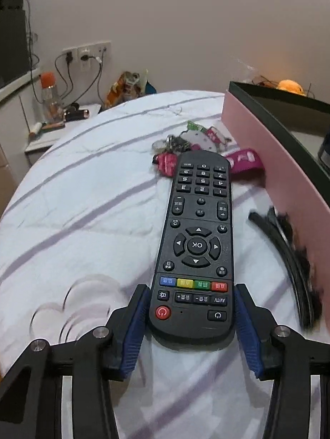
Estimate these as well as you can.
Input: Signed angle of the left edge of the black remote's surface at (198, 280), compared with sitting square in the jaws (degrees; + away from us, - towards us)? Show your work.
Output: Normal (right, down, forward): (-0.04, -0.61, -0.79)
Line between the fingertips: (1.00, 0.00, -0.10)
Result: -2
